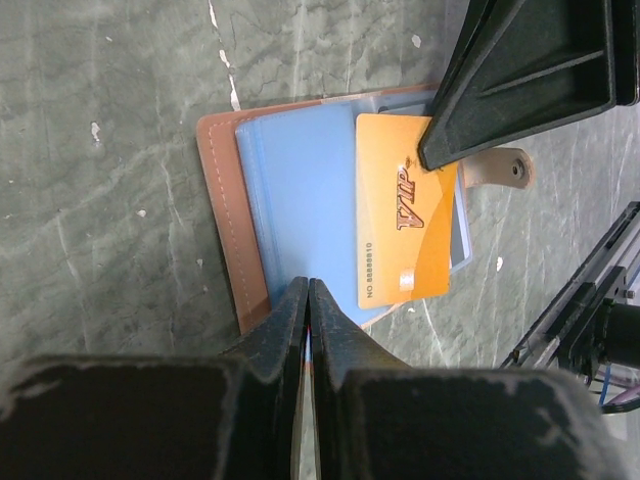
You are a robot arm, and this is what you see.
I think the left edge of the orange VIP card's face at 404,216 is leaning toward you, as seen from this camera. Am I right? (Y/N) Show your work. Normal (right, down, forward): [0.49, 0.13, -0.87]
Result: Y
